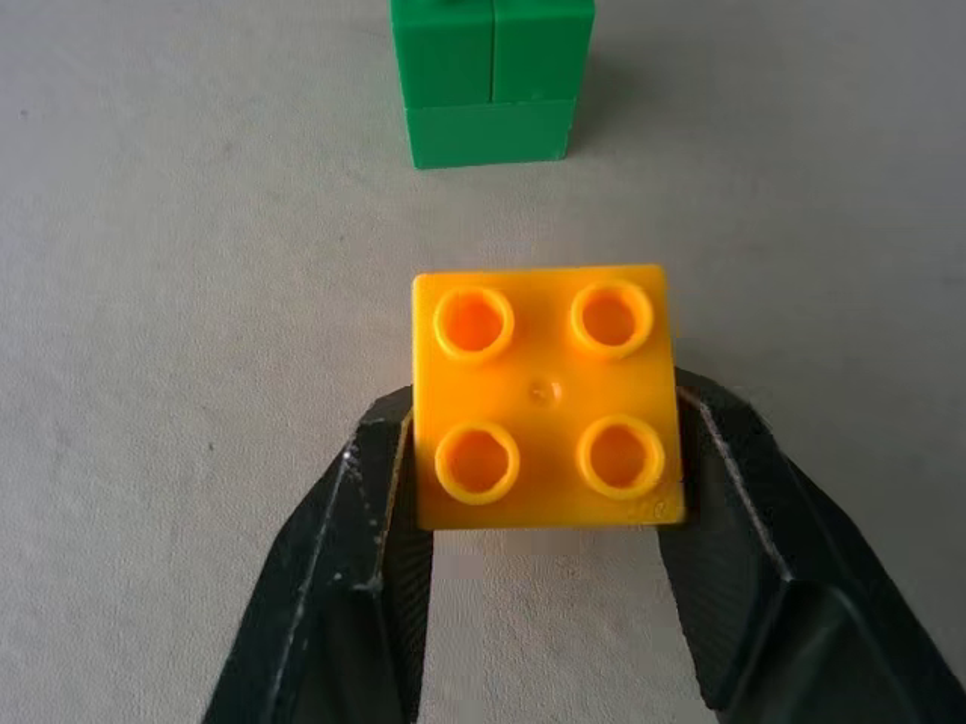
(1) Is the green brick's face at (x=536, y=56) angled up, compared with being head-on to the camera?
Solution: no
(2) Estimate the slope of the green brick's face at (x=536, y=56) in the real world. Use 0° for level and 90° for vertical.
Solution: 74 degrees
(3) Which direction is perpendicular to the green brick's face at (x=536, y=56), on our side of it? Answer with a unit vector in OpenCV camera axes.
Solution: (0.04, 0.85, -0.52)
